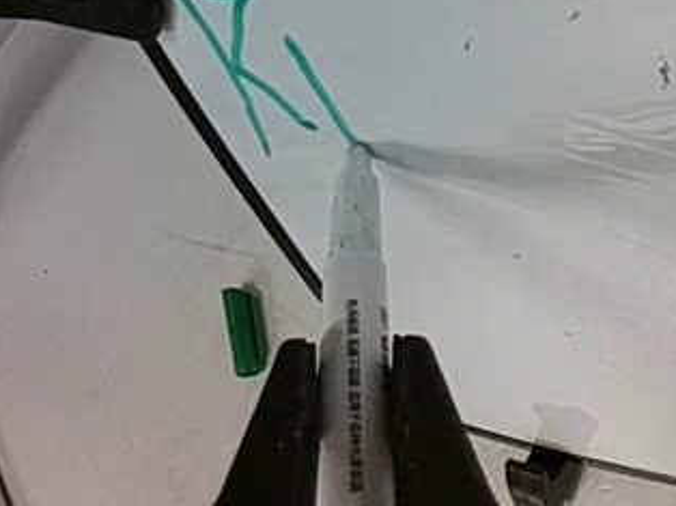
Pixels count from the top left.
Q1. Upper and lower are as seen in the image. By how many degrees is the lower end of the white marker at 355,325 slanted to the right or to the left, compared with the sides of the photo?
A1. 0°

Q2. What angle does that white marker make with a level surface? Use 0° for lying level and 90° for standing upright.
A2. 25°

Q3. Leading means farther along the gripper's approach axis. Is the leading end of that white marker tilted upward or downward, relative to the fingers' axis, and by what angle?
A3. Downward by 4°

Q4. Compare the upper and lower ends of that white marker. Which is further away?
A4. The upper end

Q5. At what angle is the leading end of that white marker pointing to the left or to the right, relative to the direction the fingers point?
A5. 0°

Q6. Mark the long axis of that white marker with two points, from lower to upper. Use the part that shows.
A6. 355,505 and 355,145

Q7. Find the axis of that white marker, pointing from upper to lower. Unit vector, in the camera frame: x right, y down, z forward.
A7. [-0.02, 0.68, -0.74]

